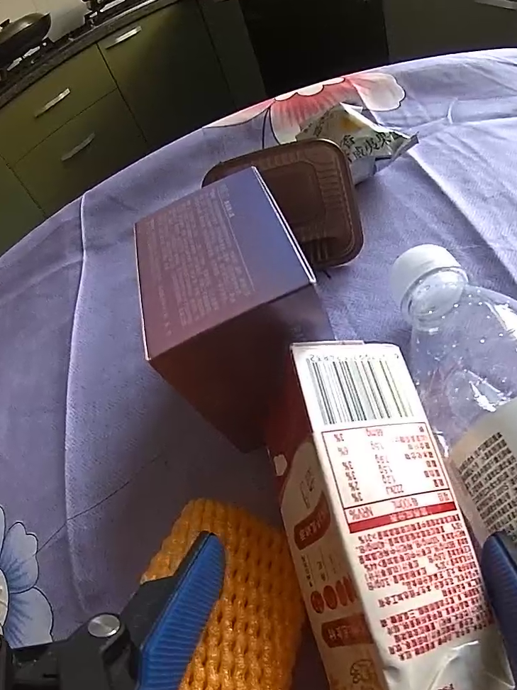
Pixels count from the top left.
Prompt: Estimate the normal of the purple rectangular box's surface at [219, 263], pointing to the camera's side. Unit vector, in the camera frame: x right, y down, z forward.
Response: [-0.33, -0.54, -0.78]

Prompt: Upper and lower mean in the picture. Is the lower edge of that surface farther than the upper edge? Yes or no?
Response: no

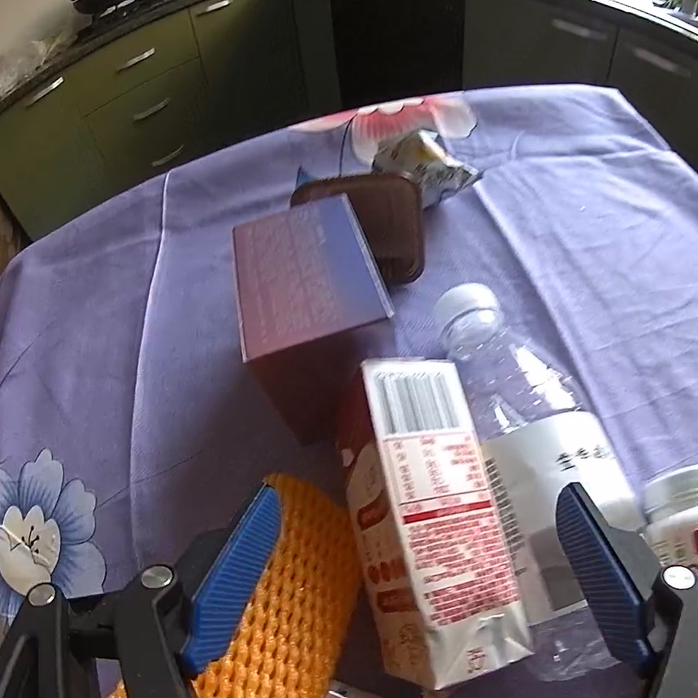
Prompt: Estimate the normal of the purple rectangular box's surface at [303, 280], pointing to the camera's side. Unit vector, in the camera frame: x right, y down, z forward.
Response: [-0.16, -0.54, -0.83]

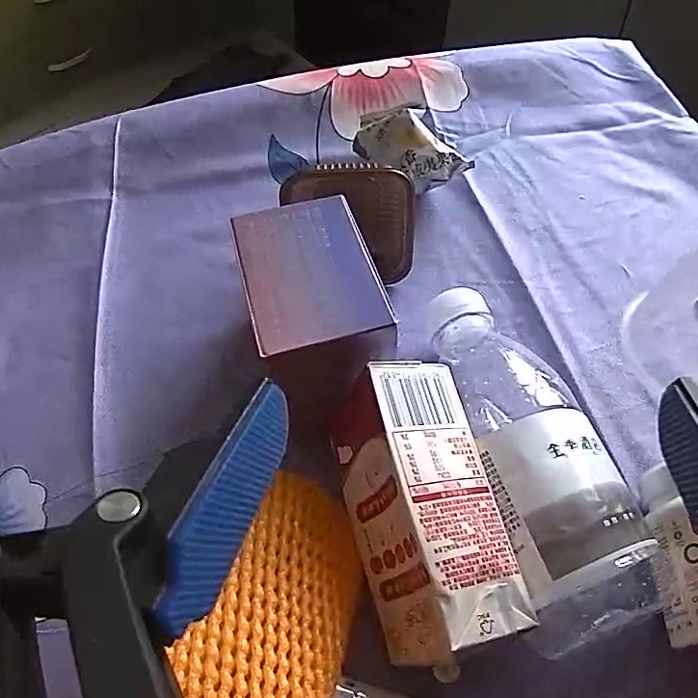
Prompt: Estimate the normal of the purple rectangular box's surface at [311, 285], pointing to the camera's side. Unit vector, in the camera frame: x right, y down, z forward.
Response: [-0.03, -0.54, -0.84]

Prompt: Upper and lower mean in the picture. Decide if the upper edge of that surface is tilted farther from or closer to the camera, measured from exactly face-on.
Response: farther from the camera

